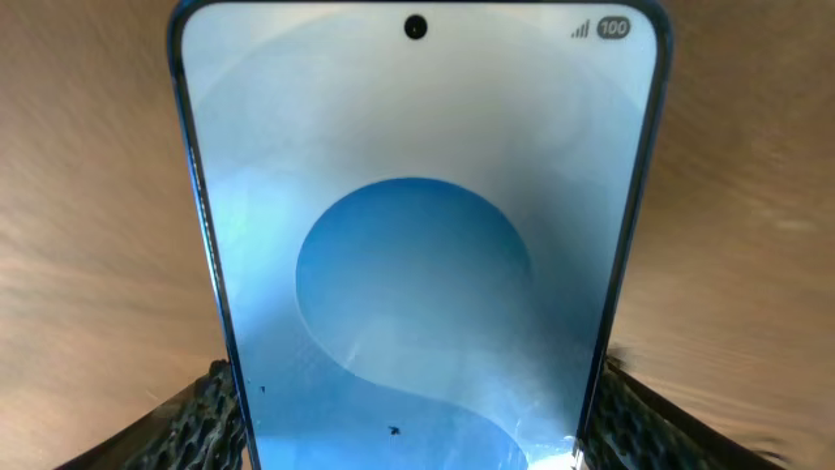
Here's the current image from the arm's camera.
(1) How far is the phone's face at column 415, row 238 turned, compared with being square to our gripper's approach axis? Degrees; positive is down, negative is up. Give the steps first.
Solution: Normal (right, down, forward): x=-0.04, y=0.38, z=-0.92
Fingers: x=0.00, y=-0.44, z=0.90
Result: -3
